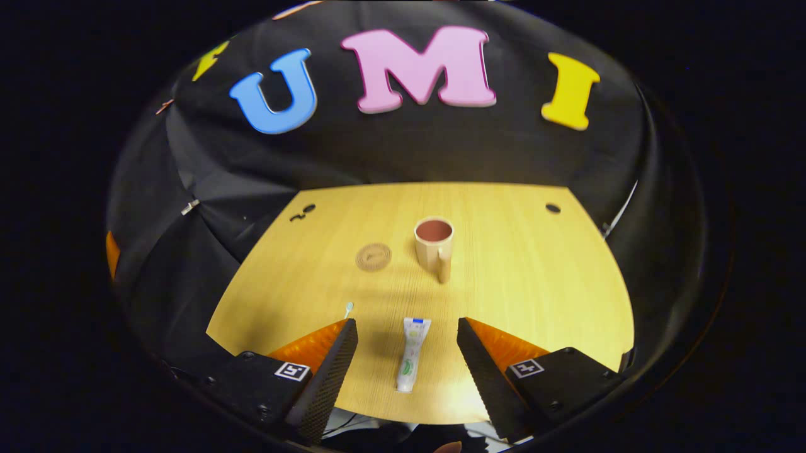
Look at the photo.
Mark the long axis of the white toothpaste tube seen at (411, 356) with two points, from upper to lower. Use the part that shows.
(418, 318) and (403, 392)
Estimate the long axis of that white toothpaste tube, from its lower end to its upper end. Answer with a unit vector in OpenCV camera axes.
x=0.17, y=-0.61, z=0.77
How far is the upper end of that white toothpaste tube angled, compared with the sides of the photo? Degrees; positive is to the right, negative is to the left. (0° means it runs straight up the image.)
11
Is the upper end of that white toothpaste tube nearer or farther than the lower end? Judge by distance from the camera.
Farther.
